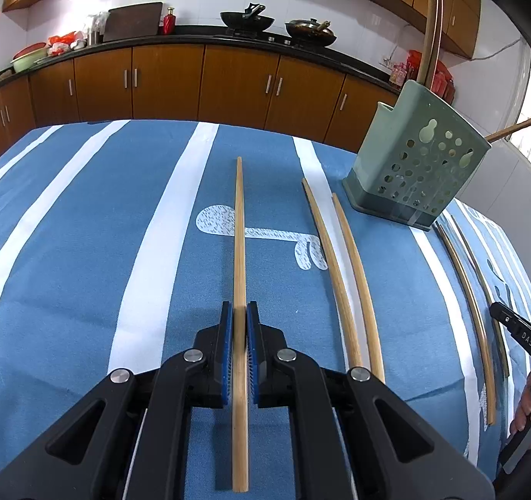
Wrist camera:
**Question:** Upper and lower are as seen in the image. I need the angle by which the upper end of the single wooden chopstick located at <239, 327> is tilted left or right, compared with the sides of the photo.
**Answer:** 0°.

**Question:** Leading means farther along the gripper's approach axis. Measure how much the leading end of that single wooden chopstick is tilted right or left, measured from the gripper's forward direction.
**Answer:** 0°.

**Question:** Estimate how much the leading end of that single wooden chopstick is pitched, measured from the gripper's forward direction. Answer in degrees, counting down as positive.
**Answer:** -35

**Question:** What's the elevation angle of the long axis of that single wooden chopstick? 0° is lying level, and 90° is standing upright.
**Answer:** 0°.

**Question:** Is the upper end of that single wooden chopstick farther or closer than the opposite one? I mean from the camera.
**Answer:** Farther.

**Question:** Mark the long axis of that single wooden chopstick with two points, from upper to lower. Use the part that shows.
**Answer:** <239, 157> and <240, 492>

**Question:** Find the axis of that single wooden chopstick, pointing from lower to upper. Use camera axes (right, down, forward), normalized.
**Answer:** [-0.07, -0.77, 0.64]

